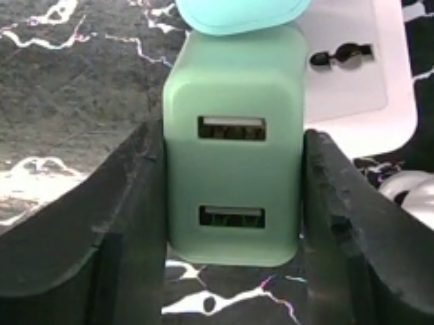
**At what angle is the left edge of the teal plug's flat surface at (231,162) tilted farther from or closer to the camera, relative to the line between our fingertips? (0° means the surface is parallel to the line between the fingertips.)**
Farther from the camera by 6 deg.

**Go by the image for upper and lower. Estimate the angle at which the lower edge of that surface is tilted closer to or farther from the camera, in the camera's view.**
Farther from the camera by 22 deg.

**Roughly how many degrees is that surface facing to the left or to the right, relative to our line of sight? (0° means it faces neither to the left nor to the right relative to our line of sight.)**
To the left by 8 deg.

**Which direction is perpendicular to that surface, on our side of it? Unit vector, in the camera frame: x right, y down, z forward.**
[-0.15, 0.37, -0.92]

